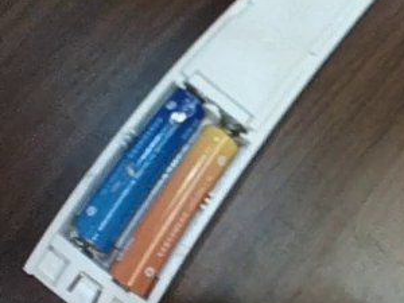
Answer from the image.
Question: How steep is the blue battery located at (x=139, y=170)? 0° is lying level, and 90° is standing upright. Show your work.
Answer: Ends: lower (x=86, y=247); upper (x=196, y=96)
Axis, upper to lower (right, down, forward): (-0.60, 0.77, -0.22)
Up: (0.06, -0.24, -0.97)
Result: 0°

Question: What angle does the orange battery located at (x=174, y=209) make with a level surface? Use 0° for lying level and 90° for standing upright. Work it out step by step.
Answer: Ends: upper (x=227, y=133); lower (x=125, y=288)
Axis, lower to upper (right, down, forward): (0.59, -0.79, 0.16)
Up: (0.06, -0.24, -0.97)
Result: 4°

